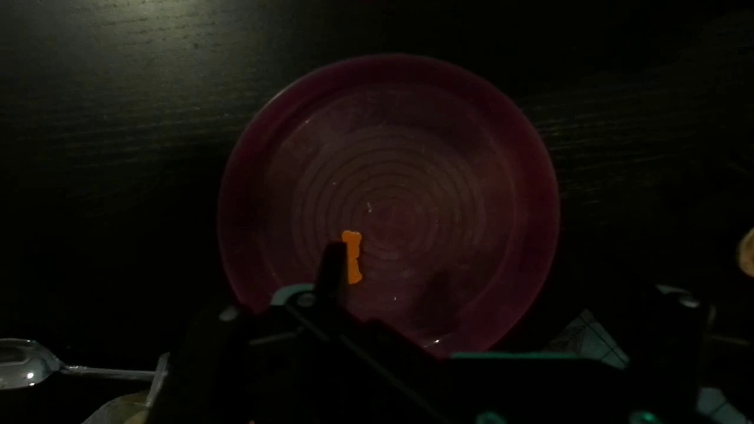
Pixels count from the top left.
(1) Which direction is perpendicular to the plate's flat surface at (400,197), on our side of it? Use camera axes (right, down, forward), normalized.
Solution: (0.05, 0.24, -0.97)
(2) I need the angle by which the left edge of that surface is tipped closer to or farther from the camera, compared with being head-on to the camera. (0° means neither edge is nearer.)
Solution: 6 degrees closer to the camera
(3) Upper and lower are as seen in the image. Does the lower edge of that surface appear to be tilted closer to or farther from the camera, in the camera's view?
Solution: farther from the camera
